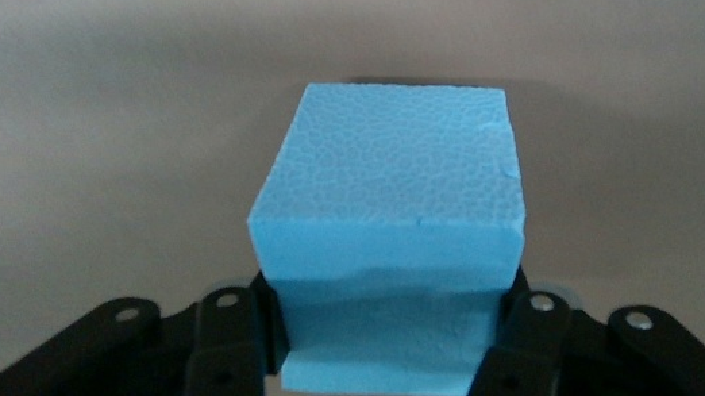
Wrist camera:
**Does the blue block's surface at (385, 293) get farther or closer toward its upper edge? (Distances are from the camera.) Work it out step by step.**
Normal (right, down, forward): x=-0.11, y=0.67, z=-0.74
Result: Closer

